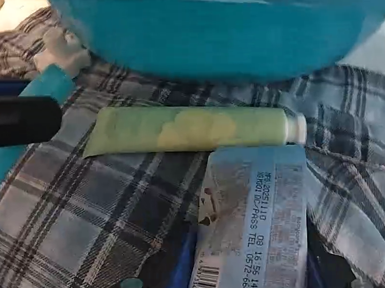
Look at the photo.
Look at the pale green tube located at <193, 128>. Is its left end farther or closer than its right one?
farther
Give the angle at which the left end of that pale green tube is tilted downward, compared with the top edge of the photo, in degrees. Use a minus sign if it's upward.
2
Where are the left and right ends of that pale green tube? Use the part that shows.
<82, 133> and <306, 126>
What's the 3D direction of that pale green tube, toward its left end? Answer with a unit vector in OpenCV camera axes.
(-0.98, 0.02, 0.20)
